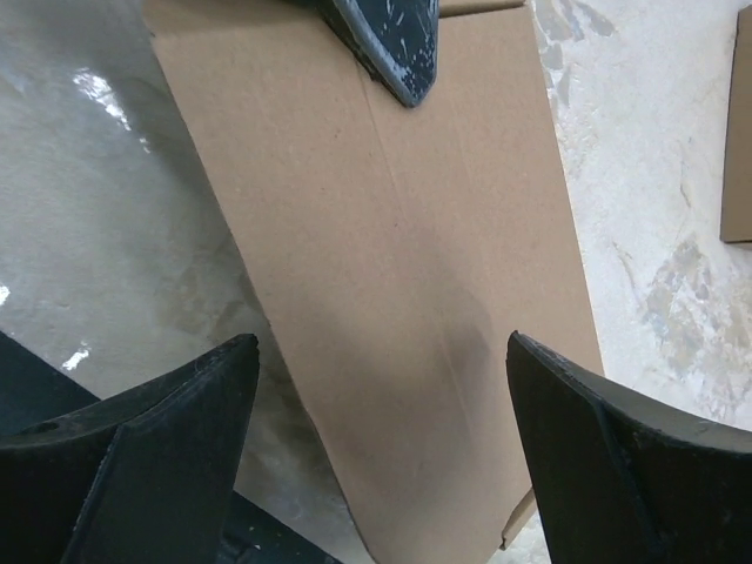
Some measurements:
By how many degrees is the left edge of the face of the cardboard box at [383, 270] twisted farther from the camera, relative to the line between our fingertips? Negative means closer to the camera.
-38
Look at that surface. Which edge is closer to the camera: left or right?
the left edge
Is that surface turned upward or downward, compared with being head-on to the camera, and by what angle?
downward by 3 degrees
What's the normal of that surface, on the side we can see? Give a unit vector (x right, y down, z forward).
x=0.59, y=0.06, z=-0.80
